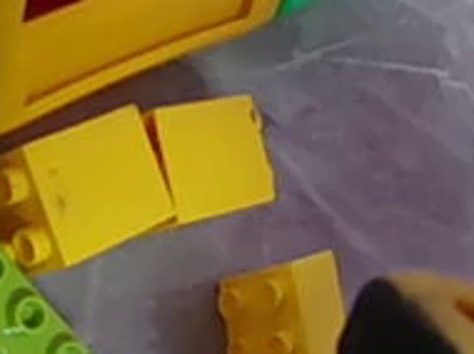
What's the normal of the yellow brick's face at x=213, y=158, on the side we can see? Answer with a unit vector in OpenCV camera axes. [0.69, -0.19, -0.70]
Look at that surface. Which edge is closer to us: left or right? the left edge
